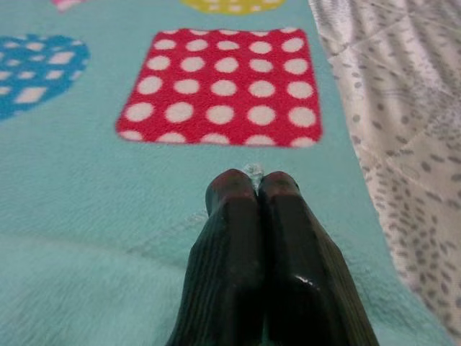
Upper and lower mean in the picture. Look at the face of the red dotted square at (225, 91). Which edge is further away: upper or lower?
The upper edge.
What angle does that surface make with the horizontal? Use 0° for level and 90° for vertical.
1 deg.
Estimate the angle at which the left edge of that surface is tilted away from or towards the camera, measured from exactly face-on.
Away from the camera by 1 deg.
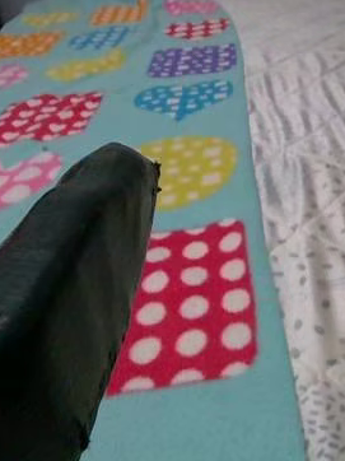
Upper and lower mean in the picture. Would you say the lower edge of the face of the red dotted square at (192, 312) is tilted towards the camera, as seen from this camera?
Yes.
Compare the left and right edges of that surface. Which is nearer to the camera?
The right edge.
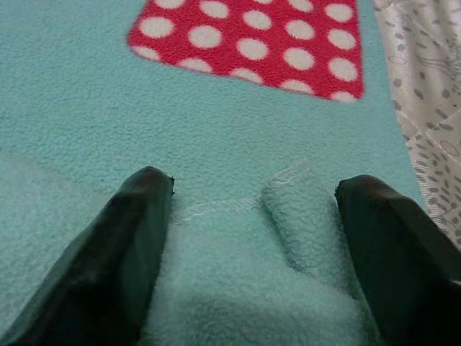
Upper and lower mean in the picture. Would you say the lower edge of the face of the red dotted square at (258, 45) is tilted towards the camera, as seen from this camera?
Yes.
